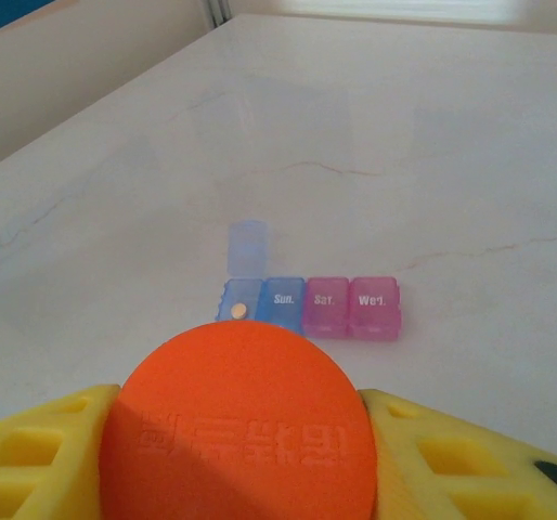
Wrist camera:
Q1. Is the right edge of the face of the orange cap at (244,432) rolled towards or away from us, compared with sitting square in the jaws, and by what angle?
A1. 2° towards us

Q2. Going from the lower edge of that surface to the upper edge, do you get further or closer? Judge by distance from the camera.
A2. Further

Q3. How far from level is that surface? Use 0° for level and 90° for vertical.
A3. 17°

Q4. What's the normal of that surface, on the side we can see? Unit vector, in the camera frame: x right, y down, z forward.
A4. (0.05, -0.53, -0.85)

